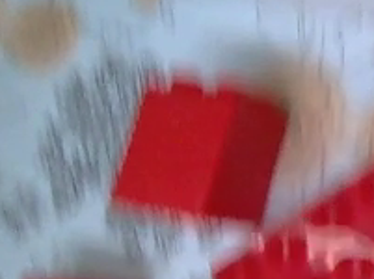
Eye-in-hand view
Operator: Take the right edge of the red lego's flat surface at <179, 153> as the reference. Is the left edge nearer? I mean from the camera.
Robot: nope
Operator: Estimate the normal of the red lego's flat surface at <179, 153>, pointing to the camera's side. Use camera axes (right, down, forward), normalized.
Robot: (-0.57, -0.19, -0.80)
